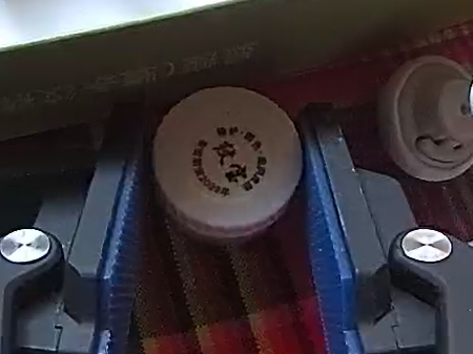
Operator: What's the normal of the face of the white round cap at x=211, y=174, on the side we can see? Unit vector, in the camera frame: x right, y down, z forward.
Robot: (0.07, -0.18, -0.98)
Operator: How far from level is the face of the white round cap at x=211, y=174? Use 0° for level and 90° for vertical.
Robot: 7 degrees
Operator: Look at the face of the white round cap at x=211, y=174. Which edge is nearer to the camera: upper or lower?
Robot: the lower edge
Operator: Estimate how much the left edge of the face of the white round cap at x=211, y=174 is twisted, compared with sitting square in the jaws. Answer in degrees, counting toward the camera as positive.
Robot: 2
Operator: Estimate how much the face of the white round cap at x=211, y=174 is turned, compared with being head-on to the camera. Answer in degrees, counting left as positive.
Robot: -2
